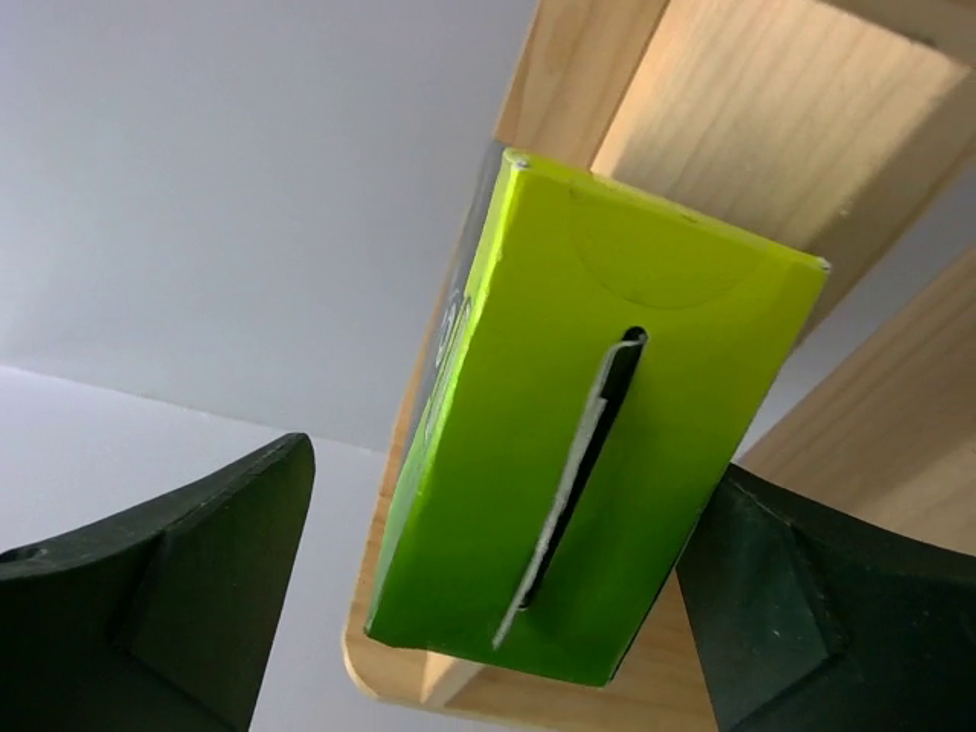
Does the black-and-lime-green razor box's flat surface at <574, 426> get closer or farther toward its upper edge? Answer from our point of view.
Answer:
Closer
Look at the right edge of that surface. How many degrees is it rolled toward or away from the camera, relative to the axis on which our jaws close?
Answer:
0 degrees
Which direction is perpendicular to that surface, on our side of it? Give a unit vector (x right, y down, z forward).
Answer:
(0.01, 0.33, -0.94)
